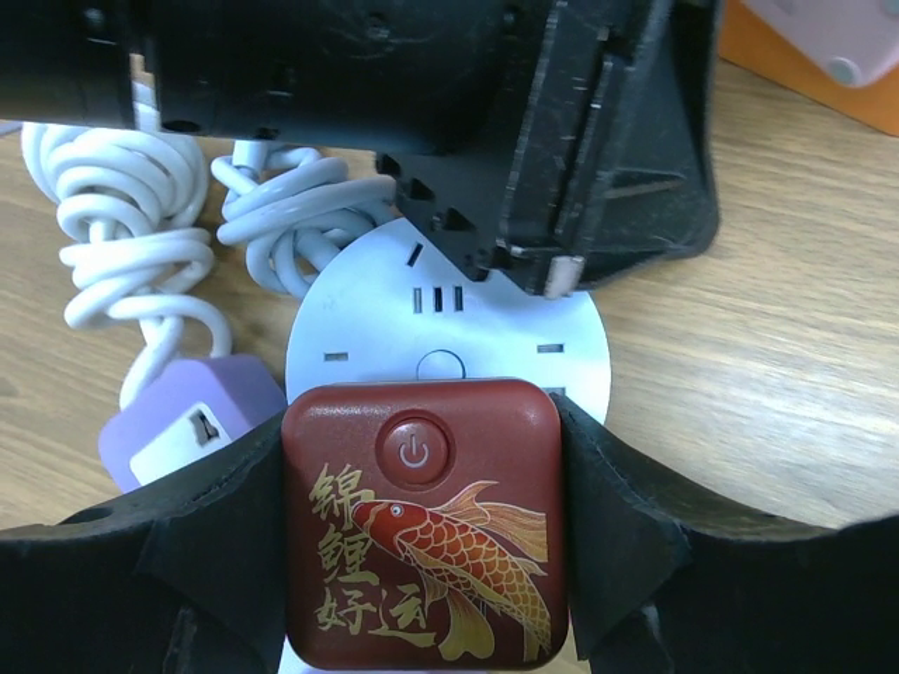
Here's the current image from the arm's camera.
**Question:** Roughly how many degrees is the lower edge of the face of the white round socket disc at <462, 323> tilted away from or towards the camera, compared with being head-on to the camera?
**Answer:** 1° towards.

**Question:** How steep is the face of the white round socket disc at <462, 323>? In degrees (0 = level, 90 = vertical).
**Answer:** 14°.

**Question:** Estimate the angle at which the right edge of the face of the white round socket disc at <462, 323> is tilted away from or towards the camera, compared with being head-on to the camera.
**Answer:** 2° away.

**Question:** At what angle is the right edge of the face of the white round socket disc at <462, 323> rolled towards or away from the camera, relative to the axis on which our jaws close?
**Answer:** 1° away.

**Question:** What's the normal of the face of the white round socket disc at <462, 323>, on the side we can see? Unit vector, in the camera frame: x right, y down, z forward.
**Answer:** [0.01, 0.00, -1.00]

